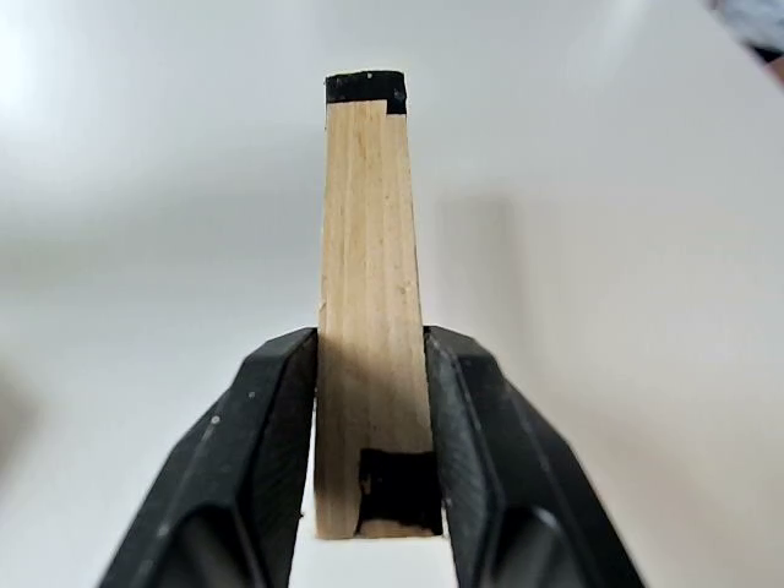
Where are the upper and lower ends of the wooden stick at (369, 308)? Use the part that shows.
(372, 71) and (366, 538)
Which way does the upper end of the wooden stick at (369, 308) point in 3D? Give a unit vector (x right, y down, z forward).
[-0.01, -0.91, 0.42]
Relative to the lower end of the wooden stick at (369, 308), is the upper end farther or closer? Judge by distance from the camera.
Farther
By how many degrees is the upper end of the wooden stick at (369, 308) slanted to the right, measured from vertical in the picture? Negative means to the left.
1
